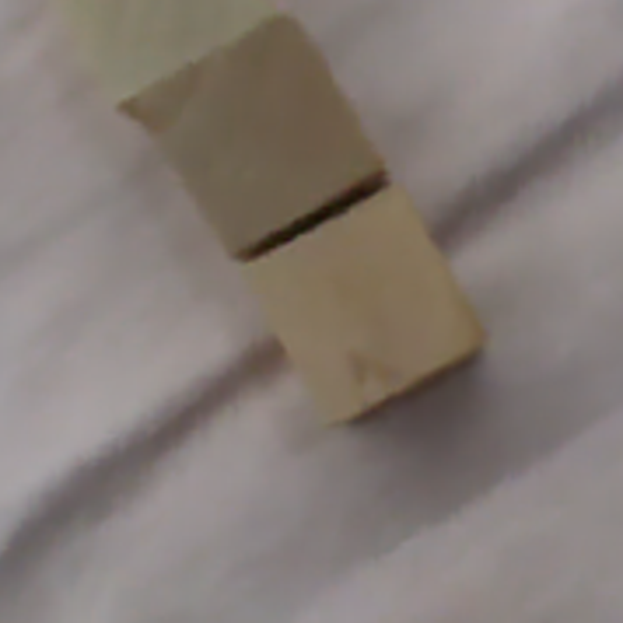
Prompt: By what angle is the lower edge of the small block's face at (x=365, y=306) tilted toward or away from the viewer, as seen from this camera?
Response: Toward by 3 degrees.

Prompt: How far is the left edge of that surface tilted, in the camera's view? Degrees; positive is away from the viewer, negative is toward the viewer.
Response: 2

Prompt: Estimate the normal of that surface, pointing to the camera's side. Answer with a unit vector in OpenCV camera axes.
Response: (-0.06, -0.06, -1.00)

